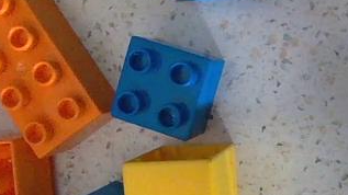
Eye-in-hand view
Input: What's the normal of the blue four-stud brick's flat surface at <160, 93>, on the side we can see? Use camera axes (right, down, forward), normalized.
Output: [-0.34, 0.03, -0.94]
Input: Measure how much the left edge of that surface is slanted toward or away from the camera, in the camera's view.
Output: 22° away from the camera.
